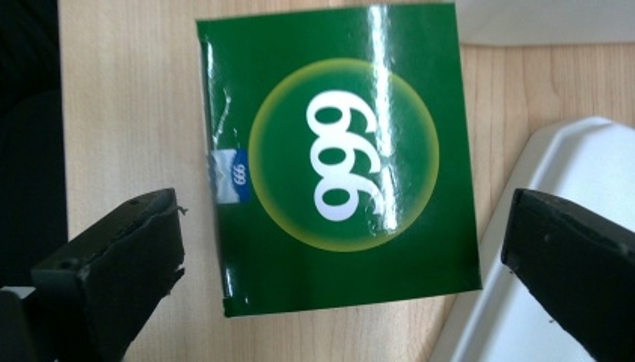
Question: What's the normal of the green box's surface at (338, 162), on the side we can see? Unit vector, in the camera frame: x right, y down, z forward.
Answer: (0.02, 0.01, -1.00)

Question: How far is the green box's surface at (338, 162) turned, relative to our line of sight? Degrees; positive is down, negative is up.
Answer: -3

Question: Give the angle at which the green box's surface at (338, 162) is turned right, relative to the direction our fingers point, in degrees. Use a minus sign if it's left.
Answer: 0

